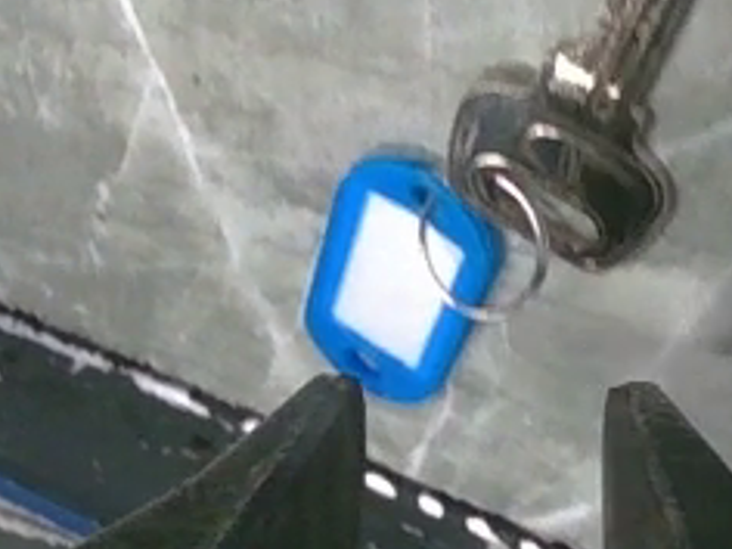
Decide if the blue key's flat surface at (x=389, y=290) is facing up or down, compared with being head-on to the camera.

Down

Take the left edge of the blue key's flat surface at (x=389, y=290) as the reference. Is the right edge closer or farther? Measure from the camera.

Closer

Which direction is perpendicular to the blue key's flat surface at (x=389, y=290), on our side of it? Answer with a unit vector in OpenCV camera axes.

(-0.56, 0.62, -0.55)

